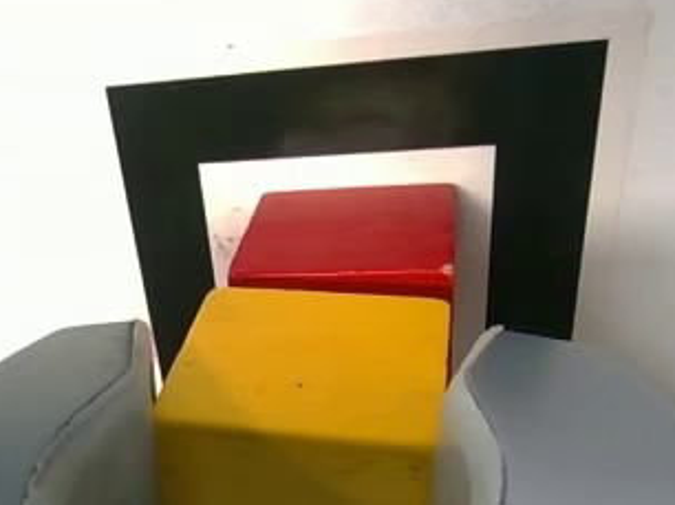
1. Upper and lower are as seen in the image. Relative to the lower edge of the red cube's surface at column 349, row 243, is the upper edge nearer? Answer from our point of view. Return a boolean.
False
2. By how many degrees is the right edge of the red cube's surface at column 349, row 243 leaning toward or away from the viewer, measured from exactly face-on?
Toward by 7 degrees.
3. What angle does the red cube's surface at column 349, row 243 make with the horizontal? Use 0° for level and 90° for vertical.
90 degrees.
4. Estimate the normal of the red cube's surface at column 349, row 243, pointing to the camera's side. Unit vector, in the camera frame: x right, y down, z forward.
[-0.06, -0.90, -0.44]
